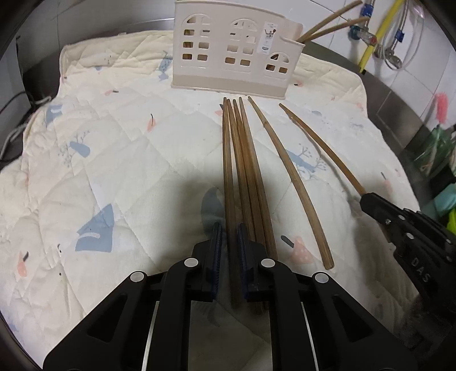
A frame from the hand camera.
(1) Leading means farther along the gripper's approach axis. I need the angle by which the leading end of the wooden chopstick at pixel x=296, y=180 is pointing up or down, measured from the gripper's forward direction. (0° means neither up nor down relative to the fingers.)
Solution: Up by 43 deg.
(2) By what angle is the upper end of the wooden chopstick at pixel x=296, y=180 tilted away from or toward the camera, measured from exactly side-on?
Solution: Away by 34 deg.
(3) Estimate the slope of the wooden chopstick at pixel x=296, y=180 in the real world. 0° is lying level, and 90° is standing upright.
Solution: 0 deg.
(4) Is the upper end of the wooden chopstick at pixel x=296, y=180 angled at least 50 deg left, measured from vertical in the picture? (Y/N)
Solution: N
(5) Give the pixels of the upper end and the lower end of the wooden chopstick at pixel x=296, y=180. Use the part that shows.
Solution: x=249, y=96 and x=331, y=268
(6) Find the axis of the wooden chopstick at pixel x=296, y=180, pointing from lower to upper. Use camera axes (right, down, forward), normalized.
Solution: x=-0.22, y=-0.83, z=0.51
